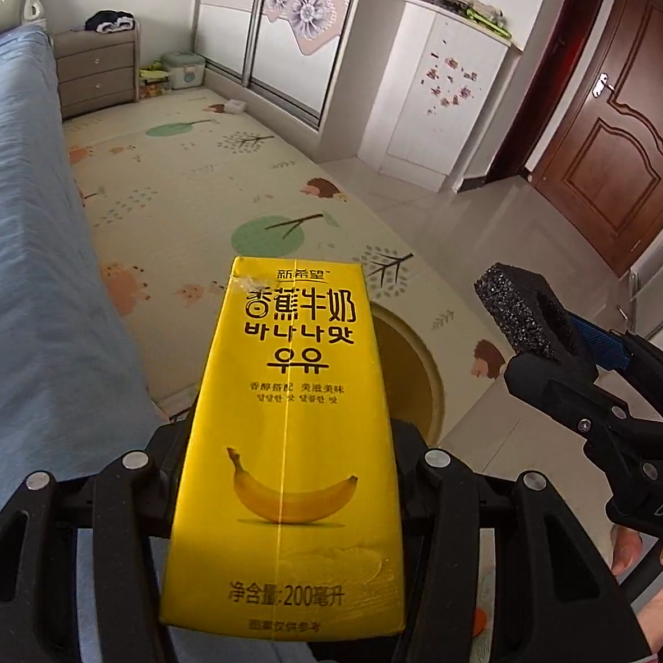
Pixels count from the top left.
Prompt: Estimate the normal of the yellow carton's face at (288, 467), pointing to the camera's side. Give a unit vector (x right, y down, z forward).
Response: (0.12, -0.71, -0.69)

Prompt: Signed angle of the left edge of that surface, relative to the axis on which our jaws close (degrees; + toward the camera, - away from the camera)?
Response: 1

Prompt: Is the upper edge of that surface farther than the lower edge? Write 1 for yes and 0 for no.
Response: 1

